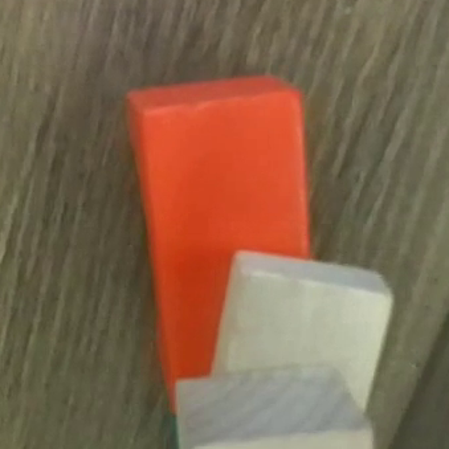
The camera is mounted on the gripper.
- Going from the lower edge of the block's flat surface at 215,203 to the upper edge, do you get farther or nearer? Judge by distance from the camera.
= nearer
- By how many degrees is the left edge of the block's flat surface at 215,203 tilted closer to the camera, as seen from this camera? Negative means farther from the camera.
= 10
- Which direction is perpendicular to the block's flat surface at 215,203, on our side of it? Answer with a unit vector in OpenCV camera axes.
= [0.18, 0.24, -0.95]
